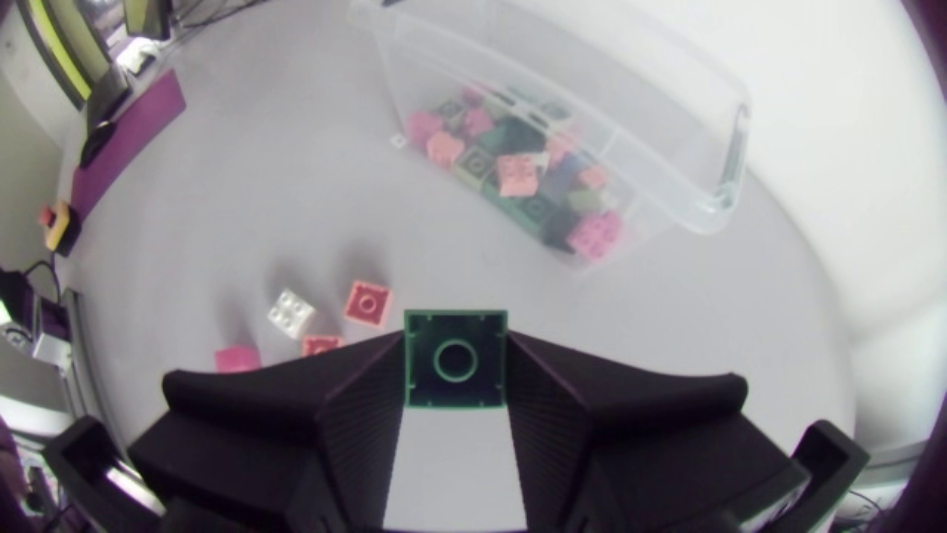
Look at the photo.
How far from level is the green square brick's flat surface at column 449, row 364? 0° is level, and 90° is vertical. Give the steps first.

Normal (right, down, forward): (0.01, -0.06, -1.00)
Up: (0.07, -0.36, -0.93)
Result: 18°.

